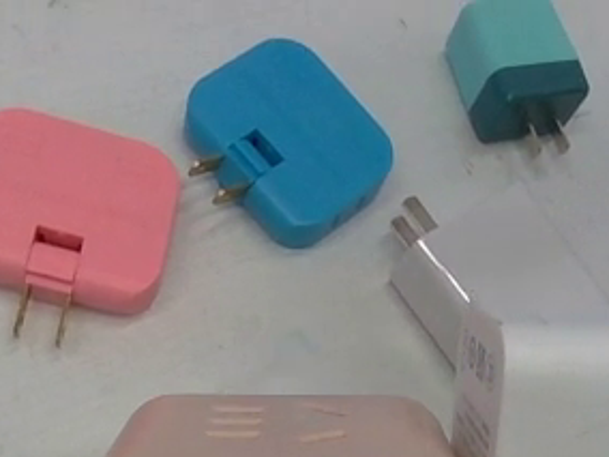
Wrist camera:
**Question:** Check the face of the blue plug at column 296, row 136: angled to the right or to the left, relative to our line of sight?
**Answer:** right

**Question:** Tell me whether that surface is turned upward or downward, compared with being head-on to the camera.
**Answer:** up

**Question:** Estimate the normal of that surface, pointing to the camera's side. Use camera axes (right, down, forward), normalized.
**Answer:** (0.22, -0.50, -0.84)

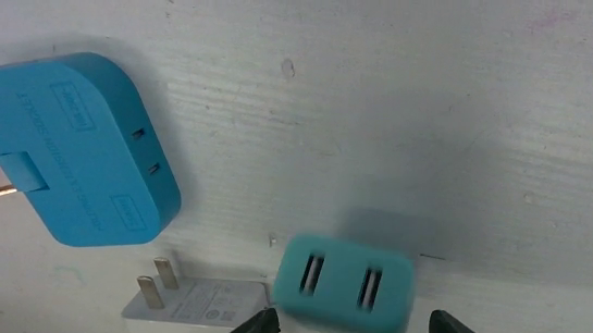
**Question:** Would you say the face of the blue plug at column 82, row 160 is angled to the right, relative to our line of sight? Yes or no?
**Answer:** no

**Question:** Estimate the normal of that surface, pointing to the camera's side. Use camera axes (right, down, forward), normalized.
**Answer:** (-0.27, 0.41, -0.87)

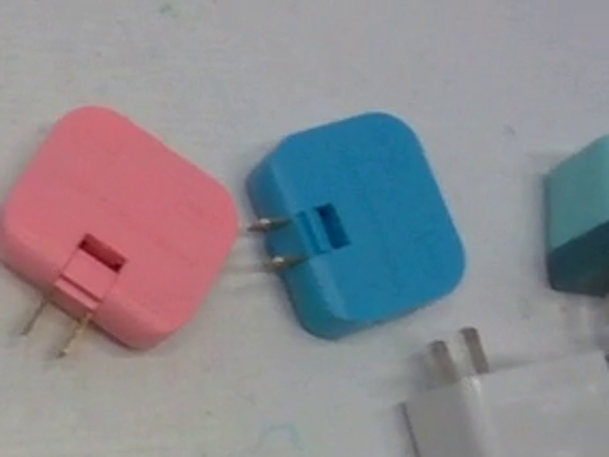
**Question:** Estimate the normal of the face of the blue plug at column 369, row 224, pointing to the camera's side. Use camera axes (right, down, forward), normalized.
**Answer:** (0.51, -0.40, -0.76)

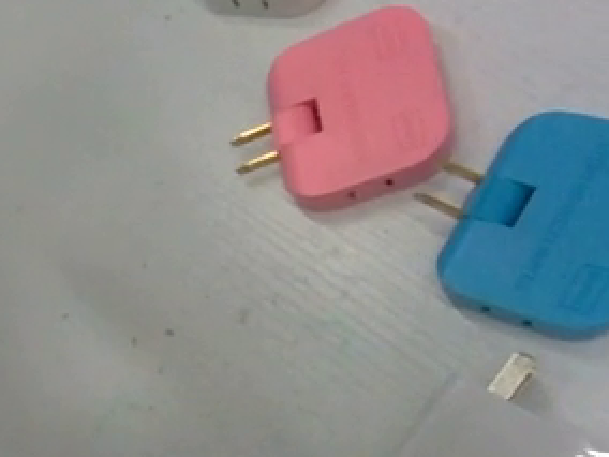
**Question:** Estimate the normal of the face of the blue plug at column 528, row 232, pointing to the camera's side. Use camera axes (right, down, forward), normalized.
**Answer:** (-0.24, -0.36, -0.90)

